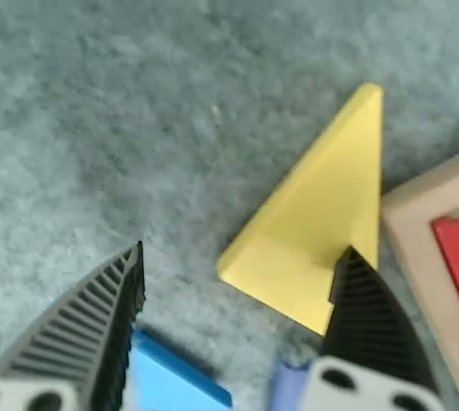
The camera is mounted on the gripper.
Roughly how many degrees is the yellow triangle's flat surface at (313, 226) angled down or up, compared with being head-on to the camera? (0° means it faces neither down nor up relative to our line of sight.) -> 25° down
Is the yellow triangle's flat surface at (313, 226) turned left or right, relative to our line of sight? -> Right
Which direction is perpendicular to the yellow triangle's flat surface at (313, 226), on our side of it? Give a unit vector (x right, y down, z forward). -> (0.09, 0.37, -0.93)
